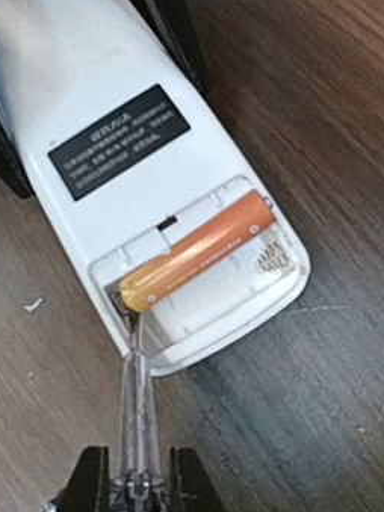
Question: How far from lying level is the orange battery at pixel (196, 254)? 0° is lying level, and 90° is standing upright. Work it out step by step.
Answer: Ends: right (267, 204); left (124, 302)
Axis, left to right (right, down, forward): [0.82, -0.57, -0.06]
Up: [-0.04, -0.21, -0.98]
Result: 8°

